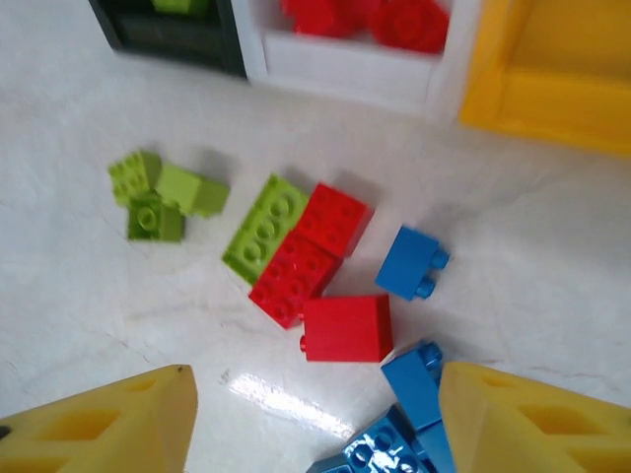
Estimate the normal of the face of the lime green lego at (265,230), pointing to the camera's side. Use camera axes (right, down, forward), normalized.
(-0.37, -0.08, -0.93)
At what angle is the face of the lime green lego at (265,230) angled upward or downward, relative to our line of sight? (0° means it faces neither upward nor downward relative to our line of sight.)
6 deg upward
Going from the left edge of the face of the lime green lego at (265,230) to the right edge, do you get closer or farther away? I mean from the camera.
Closer
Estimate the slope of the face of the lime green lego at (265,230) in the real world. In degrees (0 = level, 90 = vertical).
0 deg
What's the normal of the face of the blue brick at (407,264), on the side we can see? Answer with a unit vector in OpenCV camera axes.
(-0.39, -0.08, -0.92)
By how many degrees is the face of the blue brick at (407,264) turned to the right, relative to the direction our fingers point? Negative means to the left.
-26
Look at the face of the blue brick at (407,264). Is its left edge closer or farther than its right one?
Farther
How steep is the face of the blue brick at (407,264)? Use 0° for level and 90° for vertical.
1 deg
